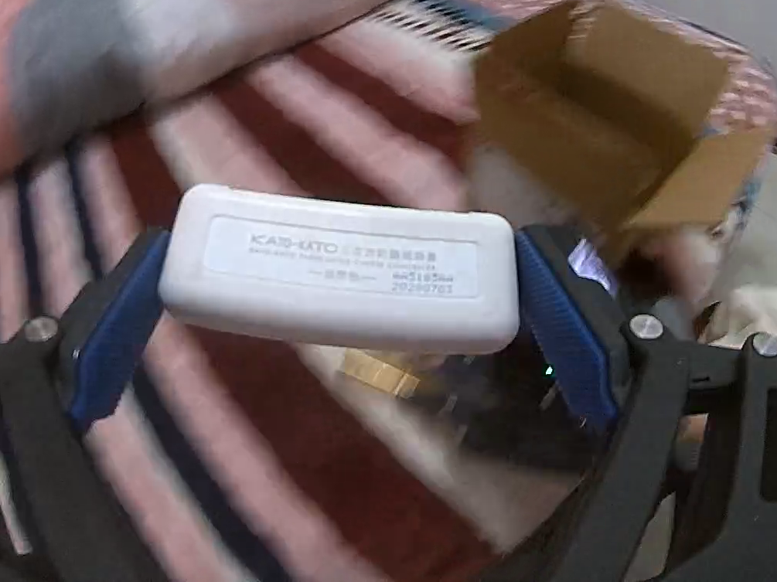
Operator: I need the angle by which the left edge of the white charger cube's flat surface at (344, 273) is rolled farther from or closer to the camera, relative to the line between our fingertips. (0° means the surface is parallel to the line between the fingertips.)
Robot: Closer to the camera by 4 deg
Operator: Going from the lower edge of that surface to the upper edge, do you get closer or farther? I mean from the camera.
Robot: Farther
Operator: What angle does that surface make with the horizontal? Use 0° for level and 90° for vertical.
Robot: 16 deg
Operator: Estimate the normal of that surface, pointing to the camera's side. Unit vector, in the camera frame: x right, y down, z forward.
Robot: x=0.17, y=-0.33, z=-0.93
